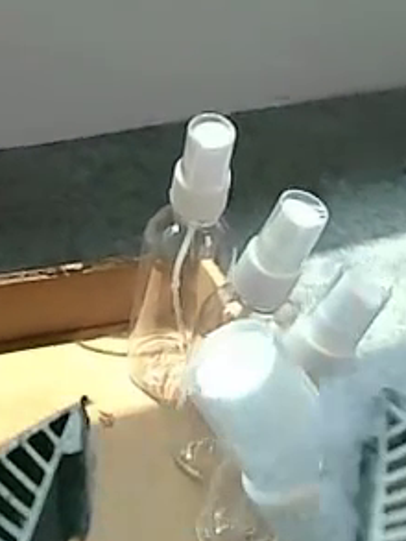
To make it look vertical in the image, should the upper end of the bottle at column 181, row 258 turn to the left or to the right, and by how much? turn it 15 degrees to the left
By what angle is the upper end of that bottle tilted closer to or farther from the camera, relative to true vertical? 3 degrees closer to the camera
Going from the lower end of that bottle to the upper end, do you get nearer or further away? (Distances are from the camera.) nearer
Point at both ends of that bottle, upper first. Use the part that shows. column 219, row 114 and column 145, row 398
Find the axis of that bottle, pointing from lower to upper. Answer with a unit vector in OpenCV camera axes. (0.20, -0.70, -0.69)
